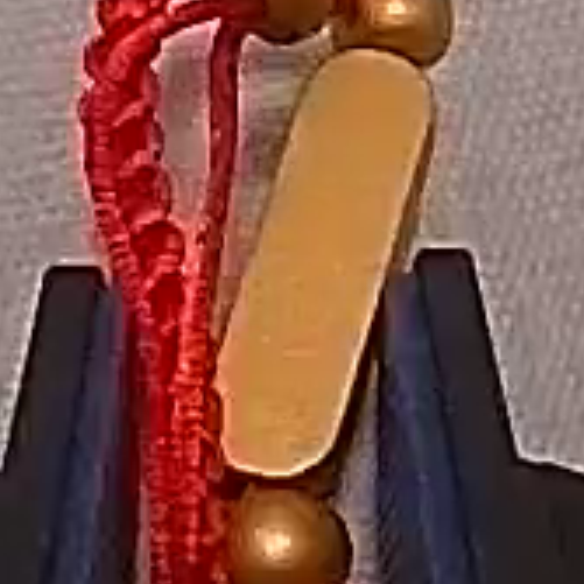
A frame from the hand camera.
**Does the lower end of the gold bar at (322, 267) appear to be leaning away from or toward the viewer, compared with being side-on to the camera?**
toward

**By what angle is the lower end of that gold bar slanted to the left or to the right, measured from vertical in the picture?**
17 degrees left

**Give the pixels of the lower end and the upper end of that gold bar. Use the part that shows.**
(257, 480) and (385, 53)

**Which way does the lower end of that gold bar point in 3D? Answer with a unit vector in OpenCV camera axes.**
[-0.26, 0.85, -0.46]

